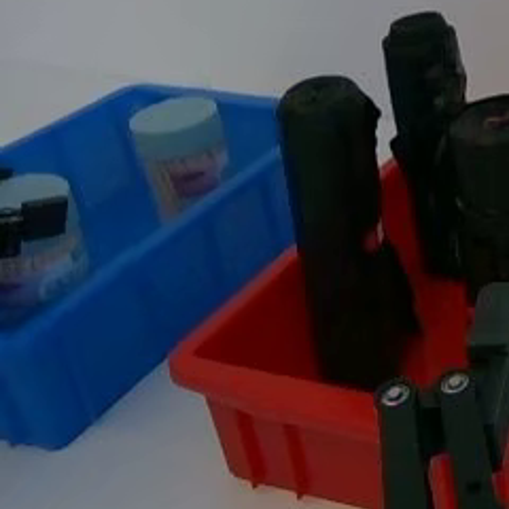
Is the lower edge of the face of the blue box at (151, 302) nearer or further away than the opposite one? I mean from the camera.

Further away

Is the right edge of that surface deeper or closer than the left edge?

Deeper

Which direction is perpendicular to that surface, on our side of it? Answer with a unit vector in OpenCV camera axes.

(0.79, 0.25, -0.56)

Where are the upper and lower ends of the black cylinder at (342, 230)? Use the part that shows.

(317, 77) and (369, 390)

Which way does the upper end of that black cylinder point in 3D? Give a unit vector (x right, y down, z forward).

(-0.20, -0.81, -0.56)

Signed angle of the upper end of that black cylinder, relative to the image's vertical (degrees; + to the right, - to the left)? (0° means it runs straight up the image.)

-9

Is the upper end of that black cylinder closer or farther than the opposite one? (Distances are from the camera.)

Closer

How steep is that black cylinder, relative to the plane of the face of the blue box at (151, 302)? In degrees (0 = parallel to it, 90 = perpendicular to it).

3°

